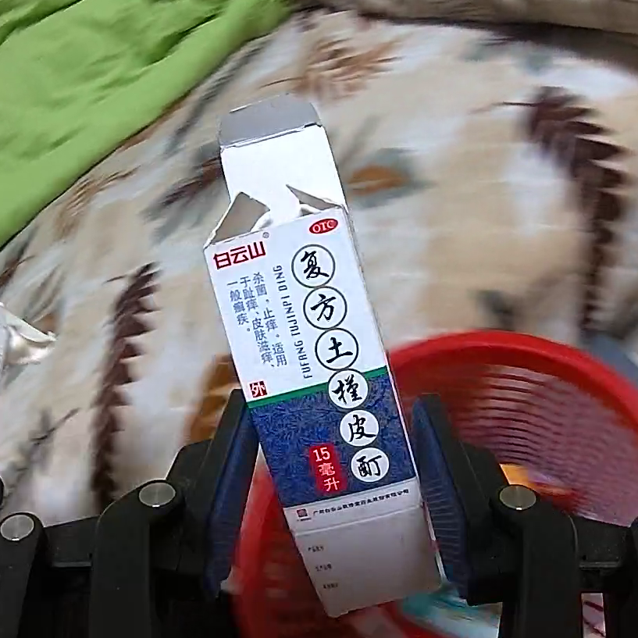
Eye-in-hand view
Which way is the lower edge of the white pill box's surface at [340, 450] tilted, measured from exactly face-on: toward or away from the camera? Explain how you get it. Normal (right, down, forward): [-0.01, 0.09, -1.00]
Result: Away
